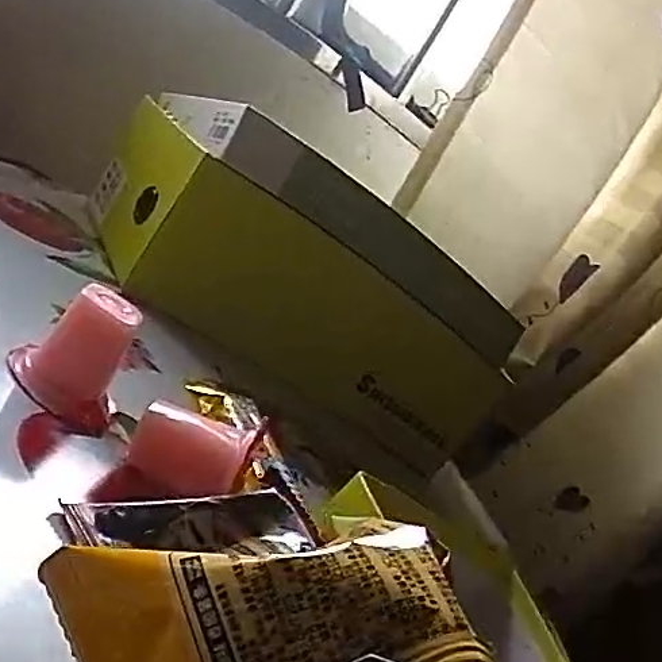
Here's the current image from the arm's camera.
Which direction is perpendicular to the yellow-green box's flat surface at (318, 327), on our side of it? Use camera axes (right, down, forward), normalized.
x=0.32, y=0.49, z=-0.81
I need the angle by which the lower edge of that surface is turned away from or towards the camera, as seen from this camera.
31° away
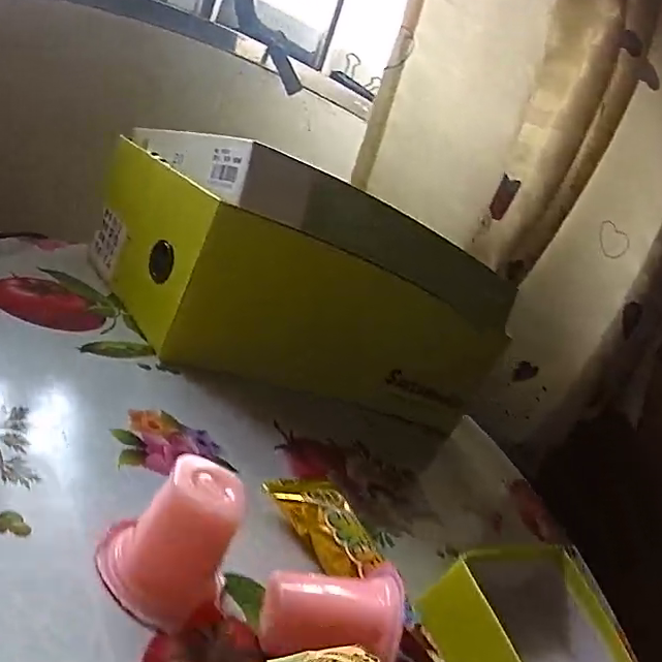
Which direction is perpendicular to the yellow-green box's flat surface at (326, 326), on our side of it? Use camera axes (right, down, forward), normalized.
x=0.49, y=0.53, z=-0.69
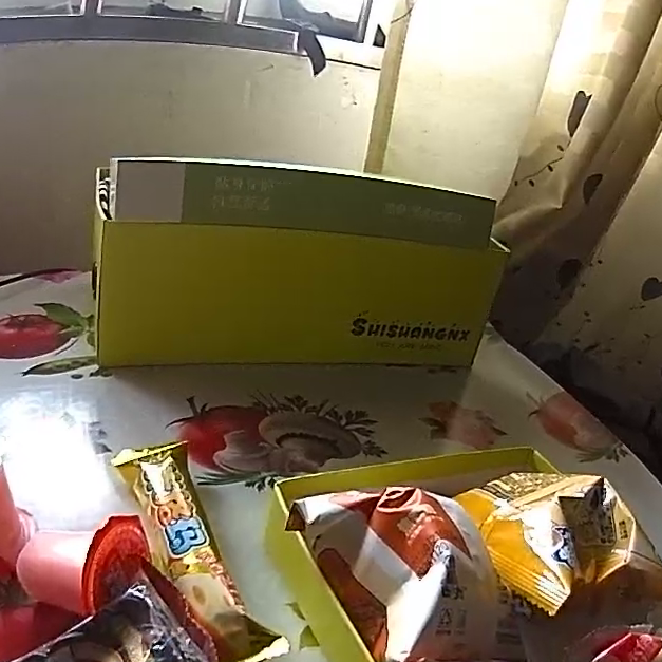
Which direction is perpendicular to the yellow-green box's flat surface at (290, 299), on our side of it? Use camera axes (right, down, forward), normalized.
x=0.32, y=0.47, z=-0.82
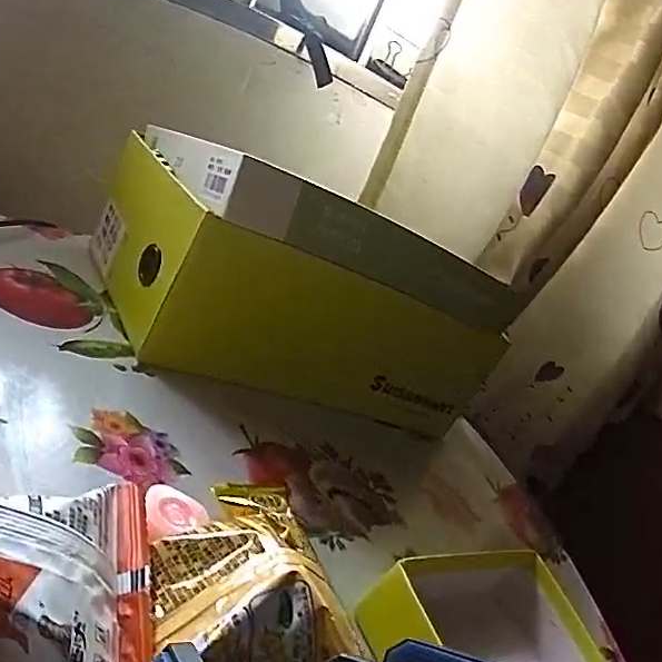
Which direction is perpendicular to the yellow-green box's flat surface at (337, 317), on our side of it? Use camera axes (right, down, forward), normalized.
x=0.42, y=0.57, z=-0.71
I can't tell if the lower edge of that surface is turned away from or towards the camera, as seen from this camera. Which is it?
away
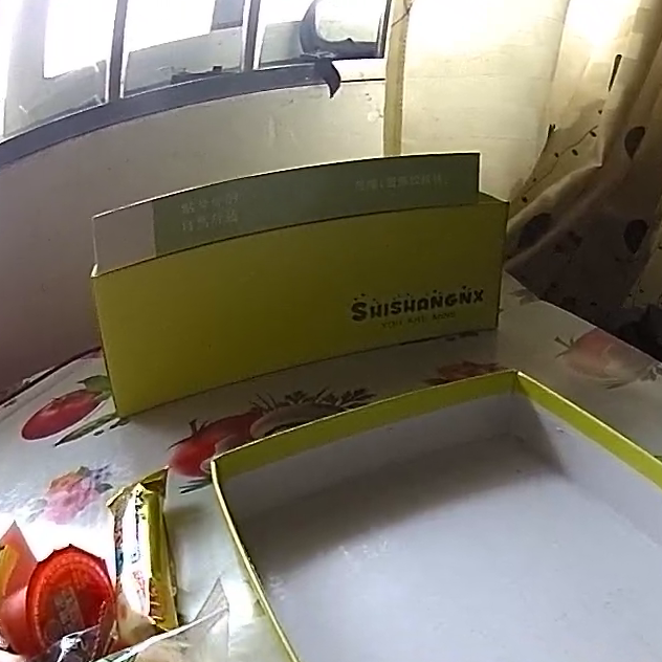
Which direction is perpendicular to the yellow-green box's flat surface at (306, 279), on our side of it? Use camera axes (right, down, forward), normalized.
x=0.21, y=0.33, z=-0.92
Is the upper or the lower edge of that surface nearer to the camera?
upper
